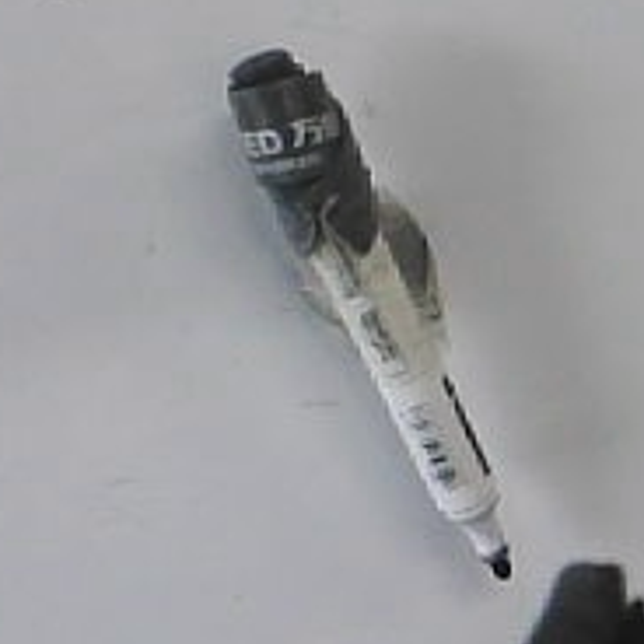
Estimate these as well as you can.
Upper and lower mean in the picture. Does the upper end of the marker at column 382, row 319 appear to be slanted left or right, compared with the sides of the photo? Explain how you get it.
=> Ends: upper column 256, row 54; lower column 505, row 577
Result: left
